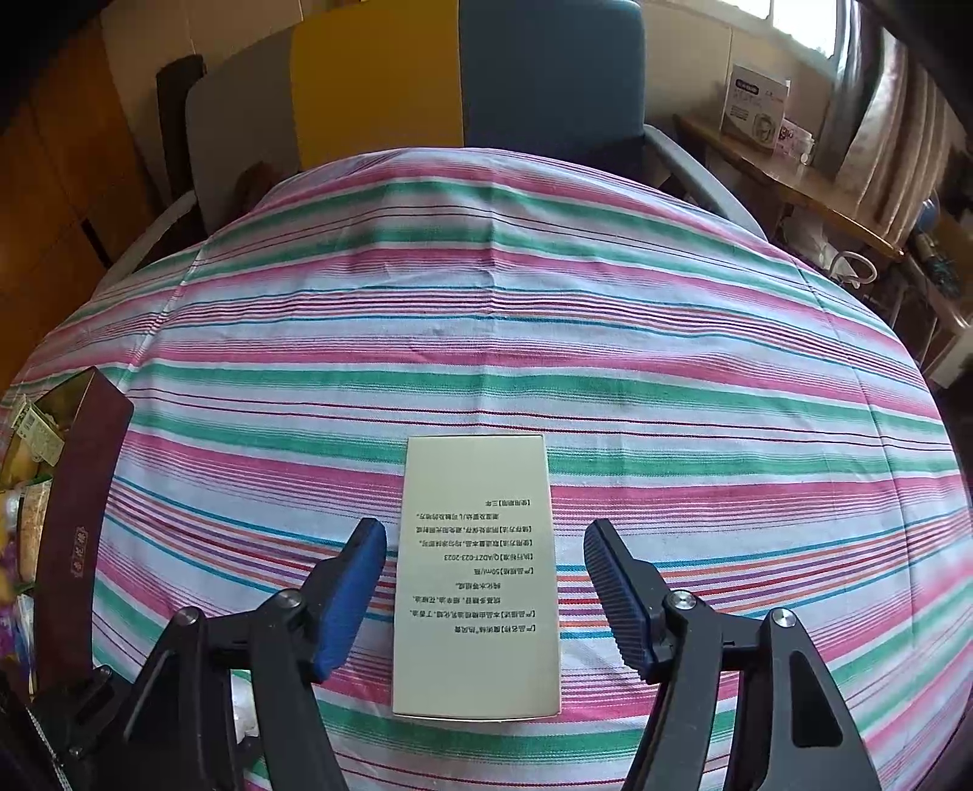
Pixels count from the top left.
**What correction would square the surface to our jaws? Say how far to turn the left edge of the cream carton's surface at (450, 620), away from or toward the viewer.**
turn it 1° toward the viewer

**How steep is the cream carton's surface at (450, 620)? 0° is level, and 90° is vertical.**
3°

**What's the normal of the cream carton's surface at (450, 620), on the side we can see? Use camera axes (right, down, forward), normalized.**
(-0.02, -0.61, -0.79)

